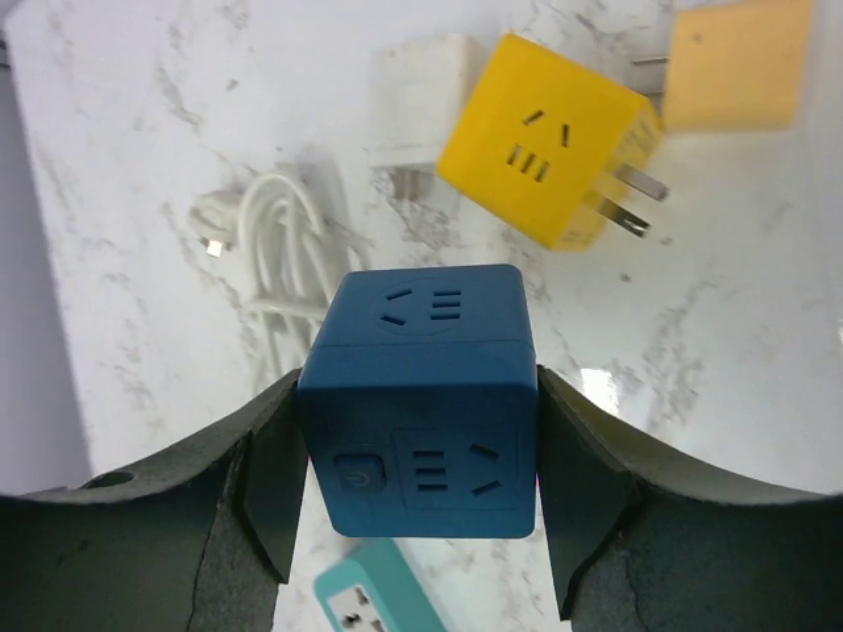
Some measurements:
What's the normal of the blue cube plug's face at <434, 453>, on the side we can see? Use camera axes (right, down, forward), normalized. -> x=-0.08, y=0.50, z=-0.86
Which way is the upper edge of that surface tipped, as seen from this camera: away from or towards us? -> towards
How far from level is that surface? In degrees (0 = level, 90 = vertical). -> 34°
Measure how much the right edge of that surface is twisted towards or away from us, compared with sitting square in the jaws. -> 4° towards
